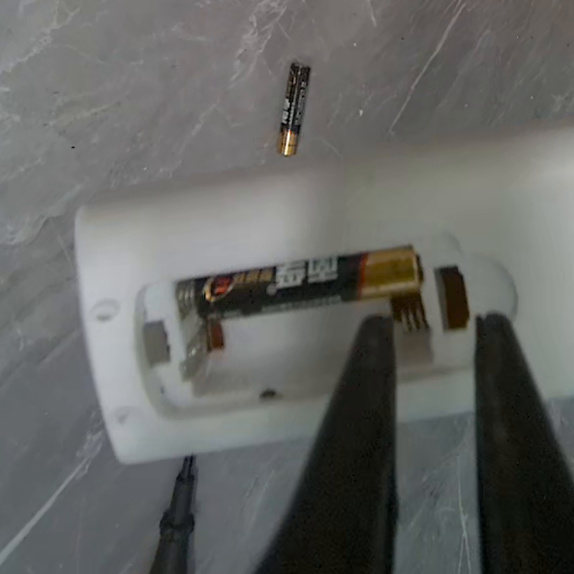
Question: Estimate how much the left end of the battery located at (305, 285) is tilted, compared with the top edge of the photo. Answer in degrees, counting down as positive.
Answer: 9

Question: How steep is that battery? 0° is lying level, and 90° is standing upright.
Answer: 33 degrees

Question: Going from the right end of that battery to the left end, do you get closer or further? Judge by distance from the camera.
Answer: further

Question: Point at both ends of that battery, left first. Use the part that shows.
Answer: (178, 305) and (422, 266)

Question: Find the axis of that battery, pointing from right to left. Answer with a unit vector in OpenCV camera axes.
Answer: (-0.94, 0.09, 0.32)

